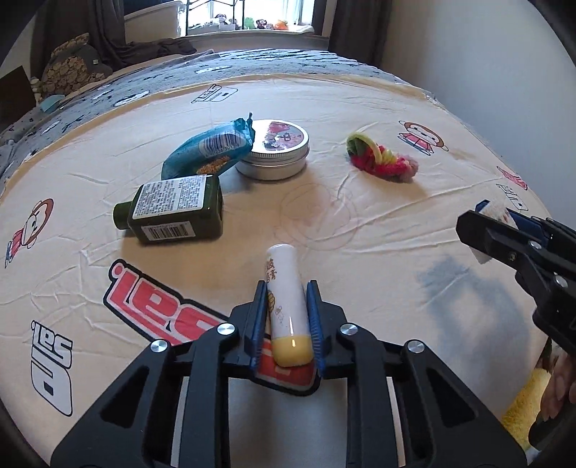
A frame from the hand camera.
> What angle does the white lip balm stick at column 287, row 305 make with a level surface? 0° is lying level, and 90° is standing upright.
1°
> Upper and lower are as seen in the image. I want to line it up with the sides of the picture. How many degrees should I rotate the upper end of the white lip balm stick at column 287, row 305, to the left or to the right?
turn it right by 8°
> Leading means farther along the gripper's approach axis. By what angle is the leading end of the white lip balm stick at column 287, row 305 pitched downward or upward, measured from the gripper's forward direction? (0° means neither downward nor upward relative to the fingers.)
up by 39°
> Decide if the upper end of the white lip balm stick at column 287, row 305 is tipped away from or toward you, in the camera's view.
away
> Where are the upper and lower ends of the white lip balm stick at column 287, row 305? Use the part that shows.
column 279, row 244 and column 295, row 366
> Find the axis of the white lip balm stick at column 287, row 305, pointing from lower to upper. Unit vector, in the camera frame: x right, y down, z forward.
[-0.13, -0.81, 0.58]
